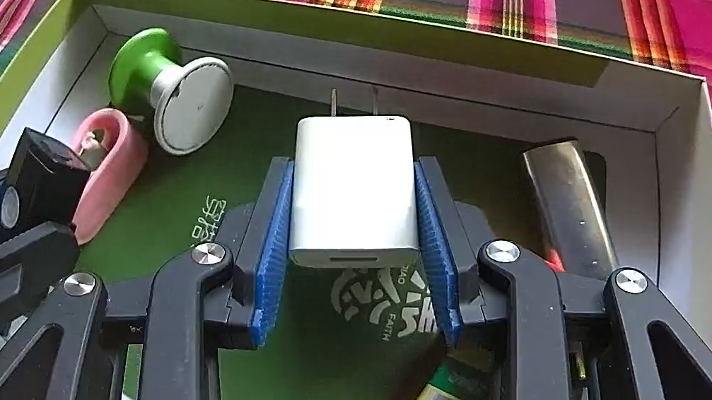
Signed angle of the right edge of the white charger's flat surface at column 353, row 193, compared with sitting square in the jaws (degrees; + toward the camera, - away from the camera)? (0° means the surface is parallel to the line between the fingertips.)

2

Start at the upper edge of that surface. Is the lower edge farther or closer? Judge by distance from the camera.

closer

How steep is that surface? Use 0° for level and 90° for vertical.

1 degree

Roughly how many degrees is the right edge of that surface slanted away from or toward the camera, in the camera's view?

toward by 1 degree

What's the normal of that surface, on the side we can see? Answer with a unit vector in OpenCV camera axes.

(-0.02, -0.33, -0.94)

